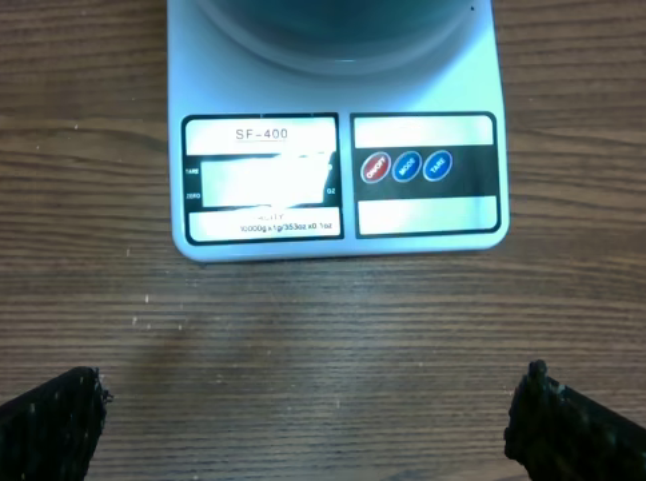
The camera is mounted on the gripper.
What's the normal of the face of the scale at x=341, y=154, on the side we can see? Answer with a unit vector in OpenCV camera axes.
x=0.11, y=-0.03, z=-0.99

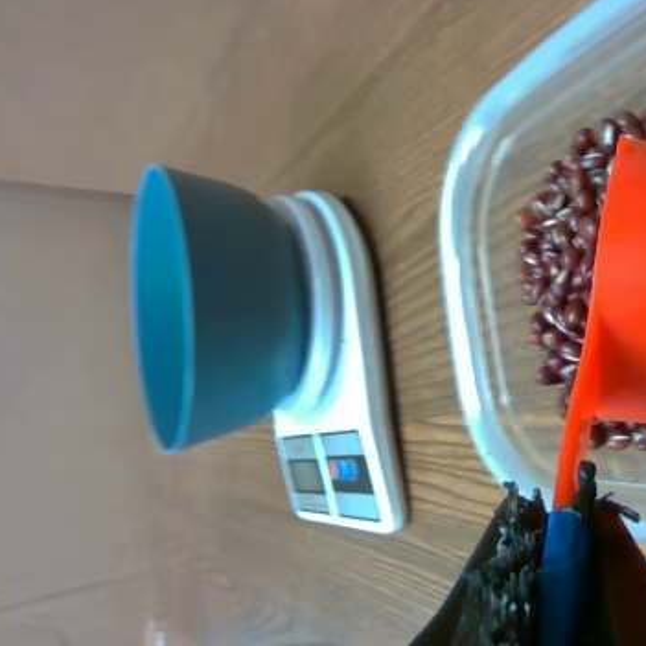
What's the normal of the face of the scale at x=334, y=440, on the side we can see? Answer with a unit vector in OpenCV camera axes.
x=-0.91, y=0.13, z=-0.39

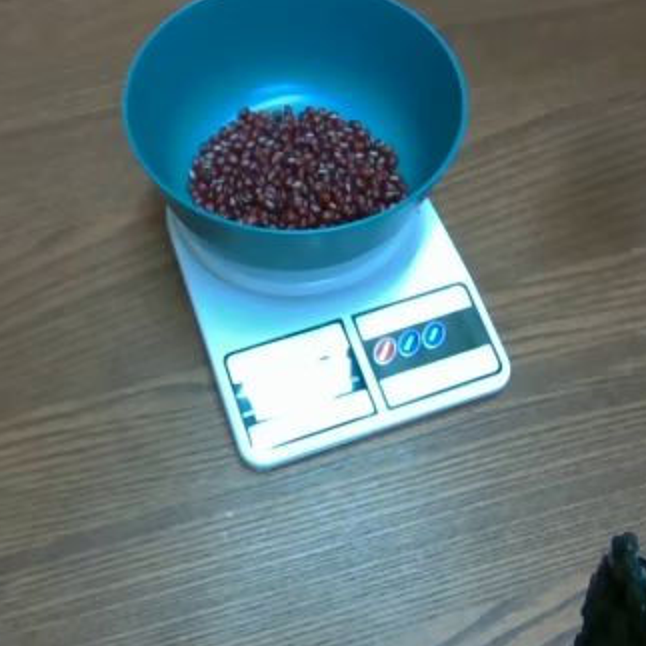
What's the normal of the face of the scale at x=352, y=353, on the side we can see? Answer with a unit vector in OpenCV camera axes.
x=0.08, y=-0.37, z=-0.93

